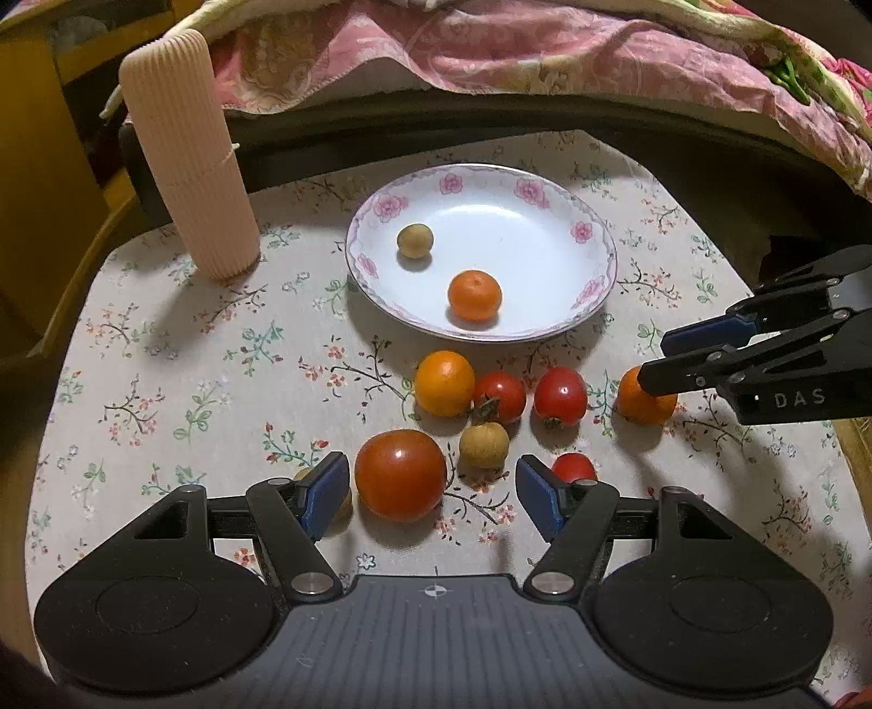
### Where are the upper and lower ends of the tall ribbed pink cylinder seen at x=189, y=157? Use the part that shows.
x=155, y=41 and x=236, y=274

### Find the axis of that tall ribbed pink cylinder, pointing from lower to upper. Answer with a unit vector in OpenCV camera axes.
(0.03, -0.56, -0.83)

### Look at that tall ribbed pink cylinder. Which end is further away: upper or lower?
lower

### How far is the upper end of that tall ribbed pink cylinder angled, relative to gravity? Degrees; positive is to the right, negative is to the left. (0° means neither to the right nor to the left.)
1

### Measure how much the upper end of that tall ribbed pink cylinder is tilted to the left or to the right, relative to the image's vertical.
19 degrees left

